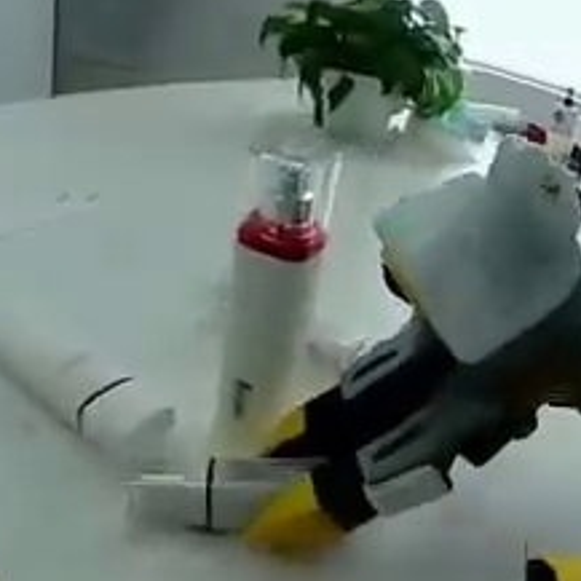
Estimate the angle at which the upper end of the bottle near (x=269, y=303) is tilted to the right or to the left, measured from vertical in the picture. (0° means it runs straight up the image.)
to the right by 11°

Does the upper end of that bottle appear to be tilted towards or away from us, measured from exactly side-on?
towards us

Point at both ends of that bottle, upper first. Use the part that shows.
(x=296, y=149) and (x=239, y=456)

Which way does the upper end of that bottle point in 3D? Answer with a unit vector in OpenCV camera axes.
x=0.18, y=-0.89, z=-0.41

